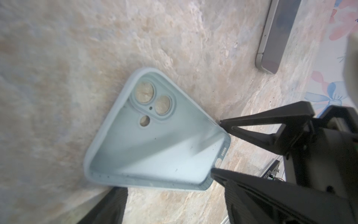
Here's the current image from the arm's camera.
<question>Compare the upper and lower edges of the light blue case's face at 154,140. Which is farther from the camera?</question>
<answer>Lower.</answer>
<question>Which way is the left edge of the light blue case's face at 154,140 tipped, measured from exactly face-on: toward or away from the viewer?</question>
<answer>Toward.</answer>
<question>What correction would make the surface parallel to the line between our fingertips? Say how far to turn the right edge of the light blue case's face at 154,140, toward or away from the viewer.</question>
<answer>Turn it toward the viewer by 36°.</answer>
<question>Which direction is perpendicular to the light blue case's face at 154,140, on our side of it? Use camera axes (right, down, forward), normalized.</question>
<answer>(0.61, 0.25, -0.75)</answer>
